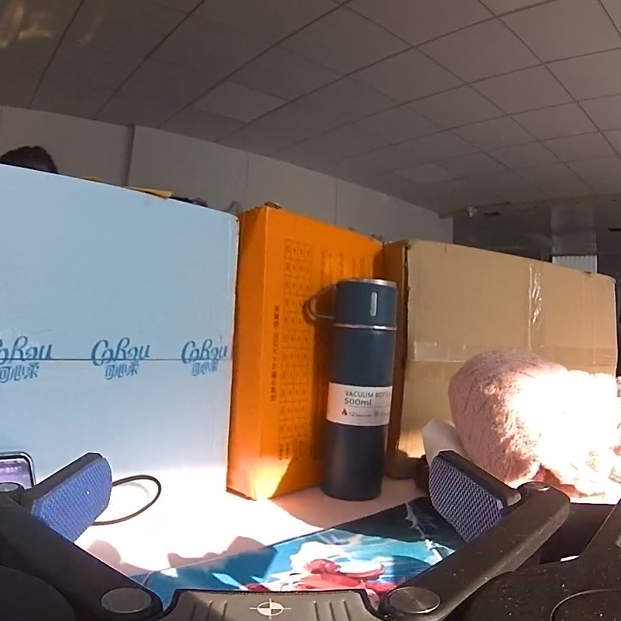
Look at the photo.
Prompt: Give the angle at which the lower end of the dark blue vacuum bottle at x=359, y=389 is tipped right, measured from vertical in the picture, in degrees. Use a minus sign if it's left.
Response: -6

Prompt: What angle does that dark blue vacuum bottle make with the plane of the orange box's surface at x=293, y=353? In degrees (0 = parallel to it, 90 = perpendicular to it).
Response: 3 degrees

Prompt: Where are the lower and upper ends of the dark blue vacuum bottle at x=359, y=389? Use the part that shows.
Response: x=347, y=499 and x=369, y=279

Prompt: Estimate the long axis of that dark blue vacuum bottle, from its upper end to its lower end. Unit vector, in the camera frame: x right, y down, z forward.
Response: x=-0.08, y=1.00, z=-0.04

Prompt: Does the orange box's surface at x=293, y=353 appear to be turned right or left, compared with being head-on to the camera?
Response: right

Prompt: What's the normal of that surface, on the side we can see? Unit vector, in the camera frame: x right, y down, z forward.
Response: x=0.73, y=-0.02, z=-0.68

